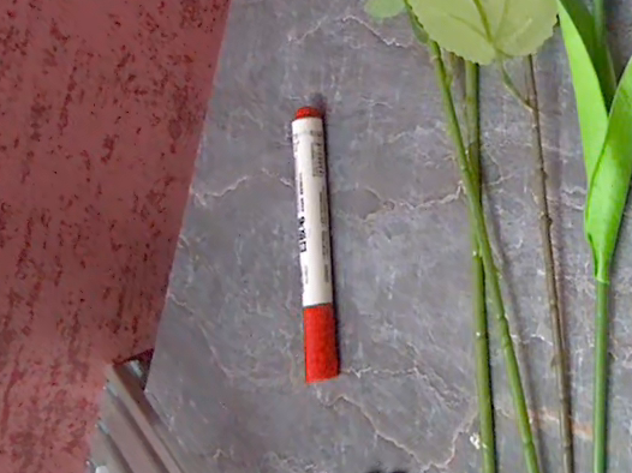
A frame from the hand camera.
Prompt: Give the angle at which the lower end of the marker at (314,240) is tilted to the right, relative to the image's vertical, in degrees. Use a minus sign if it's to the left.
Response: 3

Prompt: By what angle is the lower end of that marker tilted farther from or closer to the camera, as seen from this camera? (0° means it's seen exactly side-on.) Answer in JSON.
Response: {"direction": "closer", "degrees": 7}

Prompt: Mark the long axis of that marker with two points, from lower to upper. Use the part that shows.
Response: (322,382) and (308,106)

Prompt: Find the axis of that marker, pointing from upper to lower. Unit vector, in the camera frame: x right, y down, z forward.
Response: (0.09, 0.99, -0.13)

